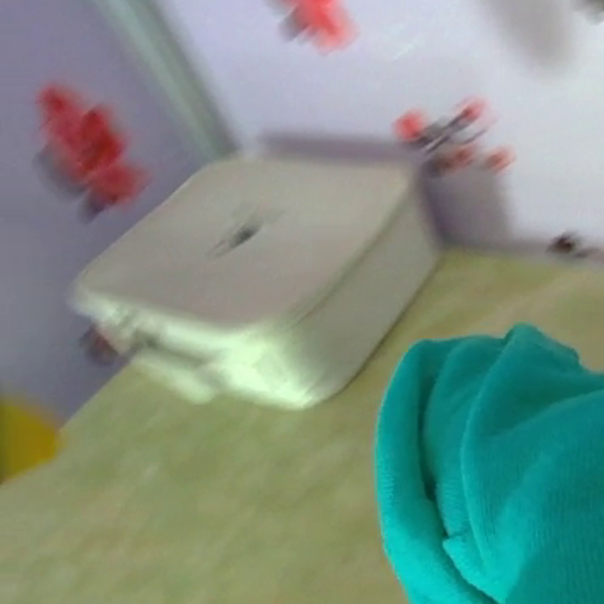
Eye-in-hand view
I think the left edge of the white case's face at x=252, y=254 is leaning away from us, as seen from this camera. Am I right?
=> Yes
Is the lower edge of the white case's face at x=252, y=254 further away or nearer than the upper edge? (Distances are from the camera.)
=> Nearer
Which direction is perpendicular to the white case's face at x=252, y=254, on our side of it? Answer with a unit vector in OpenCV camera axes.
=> (-0.40, -0.72, -0.56)
